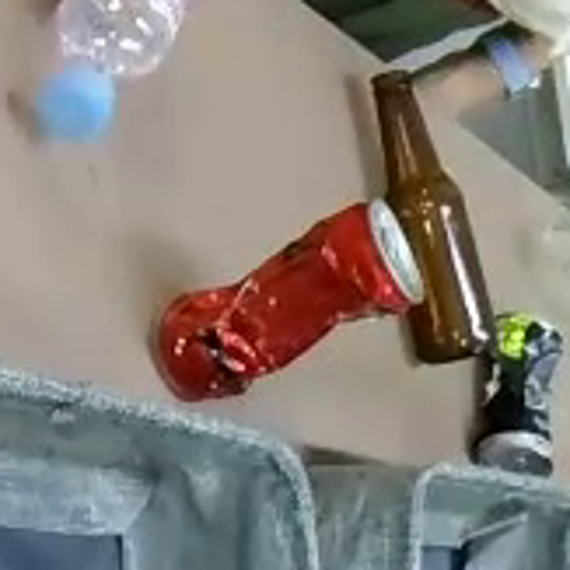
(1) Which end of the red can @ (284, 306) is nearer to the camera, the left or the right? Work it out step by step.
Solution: Ends: left (162, 374); right (407, 240)
Axis, right to left (right, down, forward): x=-0.79, y=0.44, z=0.42
Result: right
